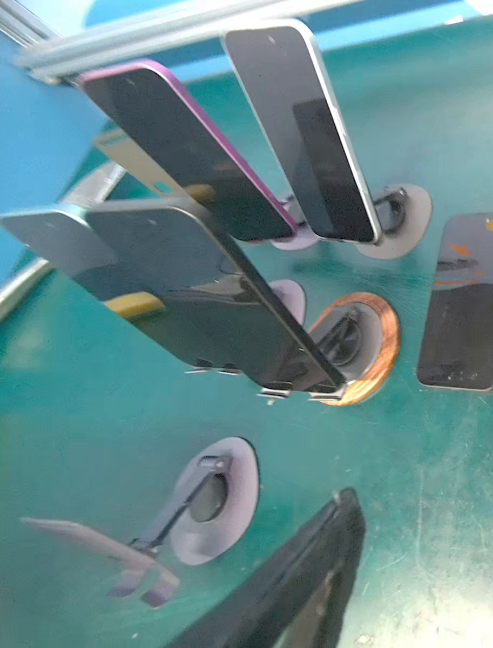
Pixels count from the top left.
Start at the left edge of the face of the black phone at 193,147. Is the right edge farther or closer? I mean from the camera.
closer
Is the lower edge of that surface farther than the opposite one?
yes
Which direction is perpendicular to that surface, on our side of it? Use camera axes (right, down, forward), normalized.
(-0.42, 0.81, -0.40)
